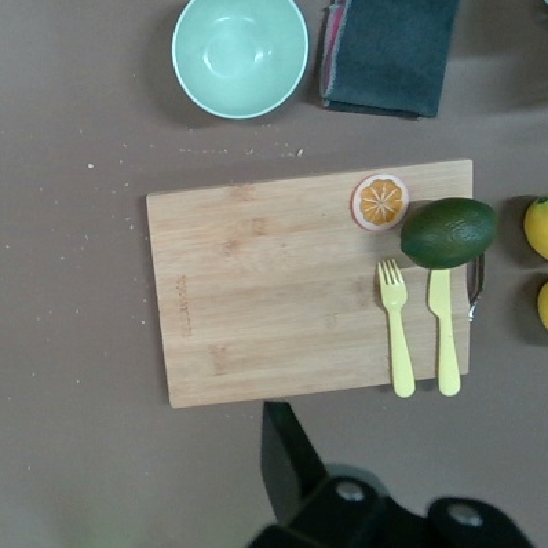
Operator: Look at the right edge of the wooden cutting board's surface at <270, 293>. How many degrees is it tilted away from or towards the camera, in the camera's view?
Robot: 14 degrees away
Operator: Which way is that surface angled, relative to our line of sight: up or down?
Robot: down
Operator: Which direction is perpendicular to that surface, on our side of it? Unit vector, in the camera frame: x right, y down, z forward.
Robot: x=0.23, y=0.30, z=-0.93
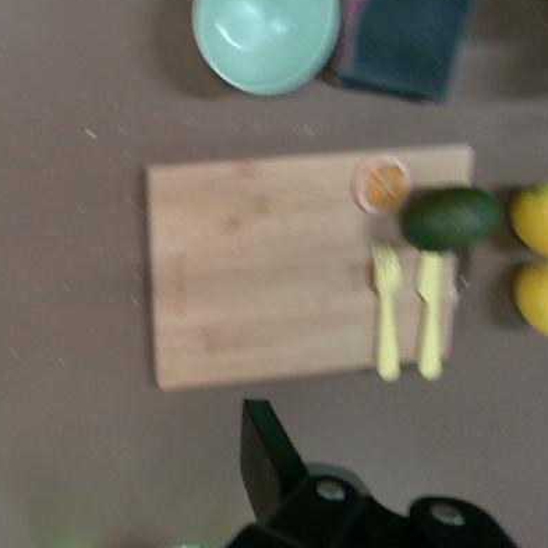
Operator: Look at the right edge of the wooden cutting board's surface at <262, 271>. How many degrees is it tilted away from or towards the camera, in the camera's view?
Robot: 21 degrees away
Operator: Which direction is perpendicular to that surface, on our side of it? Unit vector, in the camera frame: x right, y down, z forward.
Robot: x=0.35, y=0.35, z=-0.87
